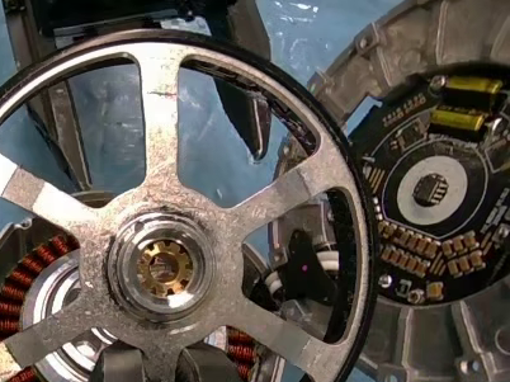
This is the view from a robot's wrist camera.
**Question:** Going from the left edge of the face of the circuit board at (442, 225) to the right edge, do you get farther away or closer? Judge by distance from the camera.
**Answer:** closer

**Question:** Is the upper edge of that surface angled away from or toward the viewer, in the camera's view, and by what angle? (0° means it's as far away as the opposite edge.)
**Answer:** away from the viewer by 5 degrees

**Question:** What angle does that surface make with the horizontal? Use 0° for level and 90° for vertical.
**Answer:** 62 degrees

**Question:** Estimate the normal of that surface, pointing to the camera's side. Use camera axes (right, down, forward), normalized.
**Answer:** [-0.50, -0.13, -0.86]

